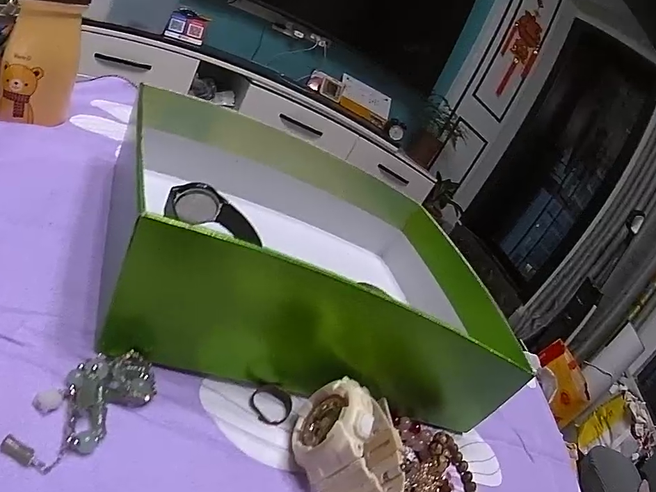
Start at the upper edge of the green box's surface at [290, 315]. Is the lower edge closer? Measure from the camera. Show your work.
Normal (right, down, forward): (0.30, 0.56, -0.77)
Result: No
